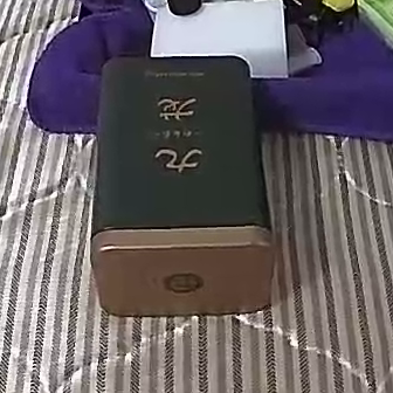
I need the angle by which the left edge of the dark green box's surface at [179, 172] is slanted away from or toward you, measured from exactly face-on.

1° away.

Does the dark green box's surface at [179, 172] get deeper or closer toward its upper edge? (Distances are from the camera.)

Deeper.

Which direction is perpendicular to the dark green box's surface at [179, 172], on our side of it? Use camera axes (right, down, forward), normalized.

x=0.00, y=-0.59, z=-0.81

